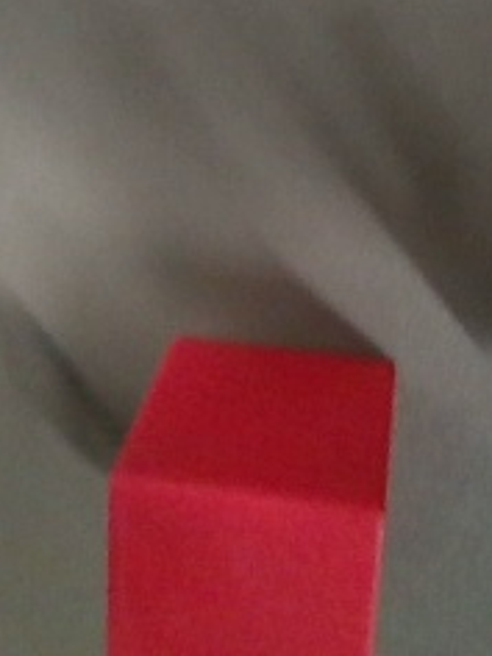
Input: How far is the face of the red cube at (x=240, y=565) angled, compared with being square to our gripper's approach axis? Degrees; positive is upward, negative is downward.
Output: -6
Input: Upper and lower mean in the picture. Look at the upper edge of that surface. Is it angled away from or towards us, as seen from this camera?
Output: Towards us
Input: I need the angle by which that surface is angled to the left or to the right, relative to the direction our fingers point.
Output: To the left by 6°
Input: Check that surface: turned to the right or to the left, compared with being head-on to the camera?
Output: To the left
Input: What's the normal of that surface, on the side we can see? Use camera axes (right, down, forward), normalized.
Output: [-0.17, 0.46, -0.87]
